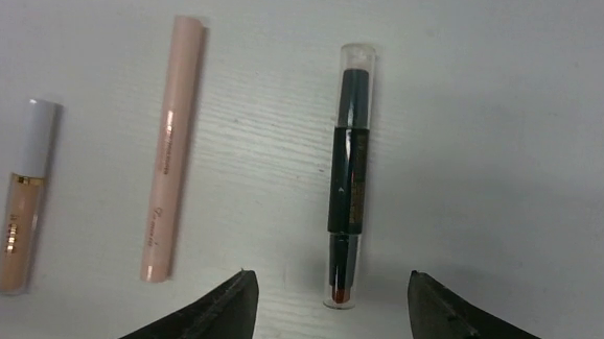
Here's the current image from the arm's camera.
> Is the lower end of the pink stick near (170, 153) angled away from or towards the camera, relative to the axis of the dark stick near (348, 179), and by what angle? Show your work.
Ends: lower (153, 282); upper (190, 18)
Axis, upper to lower (right, down, forward): x=-0.17, y=0.98, z=-0.01
Other ends: lower (339, 307); upper (357, 43)
Other axis, upper to lower: x=-0.06, y=1.00, z=-0.01
Result: Away from the camera by 2 degrees.
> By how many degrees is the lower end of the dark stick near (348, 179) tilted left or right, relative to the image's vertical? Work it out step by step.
Ends: lower (339, 307); upper (357, 43)
Result: Left by 4 degrees.
